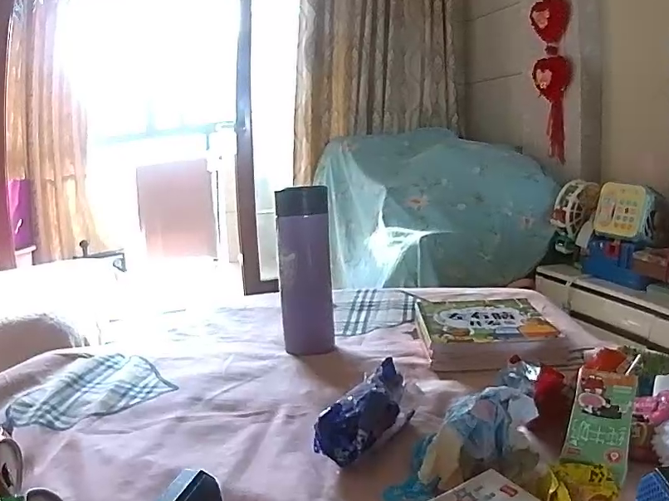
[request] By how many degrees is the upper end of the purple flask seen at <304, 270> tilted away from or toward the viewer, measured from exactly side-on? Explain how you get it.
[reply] Ends: upper <298, 185>; lower <311, 355>
Axis, lower to upper (right, down, forward): [-0.06, -0.99, -0.09]
Result: Toward the viewer by 7 degrees
